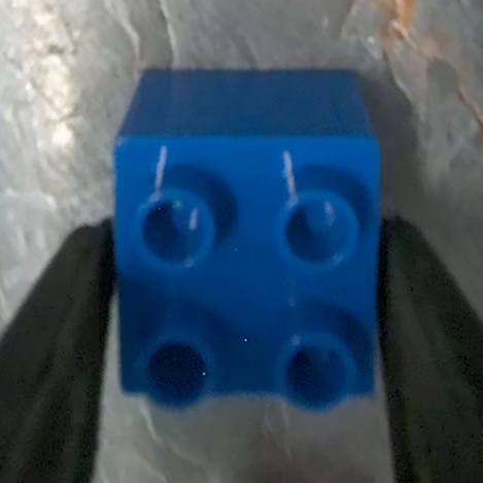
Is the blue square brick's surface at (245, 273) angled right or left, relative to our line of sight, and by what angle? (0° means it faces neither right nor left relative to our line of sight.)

left by 1°

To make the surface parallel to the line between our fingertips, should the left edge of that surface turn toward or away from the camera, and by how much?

turn it toward the camera by 1°

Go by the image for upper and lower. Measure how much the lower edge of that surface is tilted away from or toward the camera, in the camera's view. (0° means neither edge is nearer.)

away by 32°

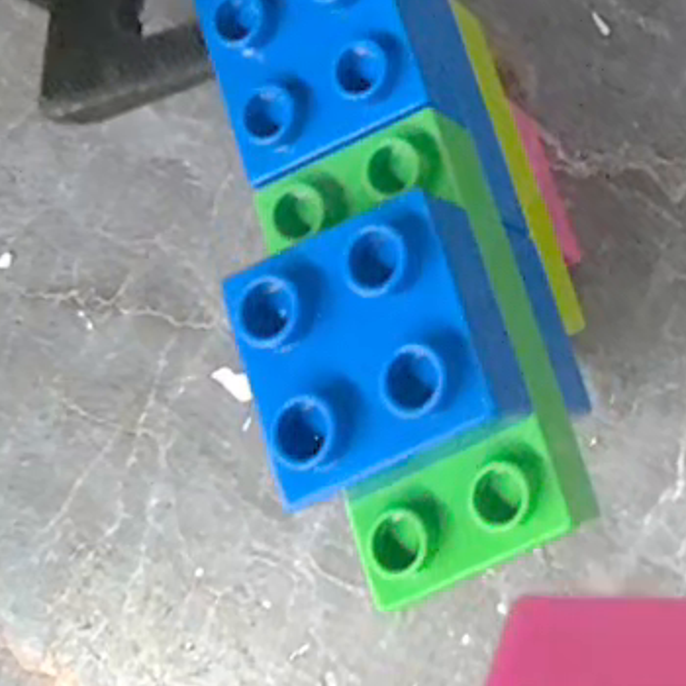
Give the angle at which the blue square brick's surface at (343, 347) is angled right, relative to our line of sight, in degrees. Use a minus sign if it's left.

-24

